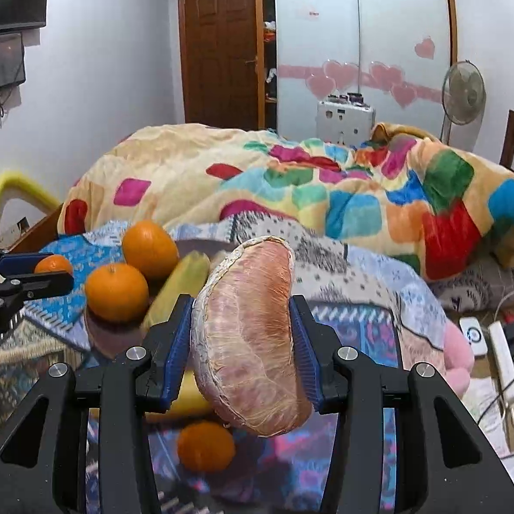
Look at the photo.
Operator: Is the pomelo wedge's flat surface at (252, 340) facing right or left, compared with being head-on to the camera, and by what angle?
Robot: 20° right
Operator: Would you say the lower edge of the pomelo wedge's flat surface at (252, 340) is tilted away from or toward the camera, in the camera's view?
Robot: toward
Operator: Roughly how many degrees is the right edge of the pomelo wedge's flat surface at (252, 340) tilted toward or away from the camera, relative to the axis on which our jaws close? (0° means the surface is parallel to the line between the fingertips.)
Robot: 17° away
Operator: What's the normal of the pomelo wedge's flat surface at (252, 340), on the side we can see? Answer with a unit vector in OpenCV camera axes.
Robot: x=0.34, y=-0.50, z=-0.79
